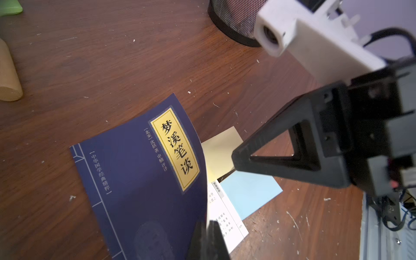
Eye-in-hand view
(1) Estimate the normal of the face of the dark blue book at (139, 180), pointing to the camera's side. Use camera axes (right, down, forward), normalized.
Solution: [0.33, -0.45, -0.83]
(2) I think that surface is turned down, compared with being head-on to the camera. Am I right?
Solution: No
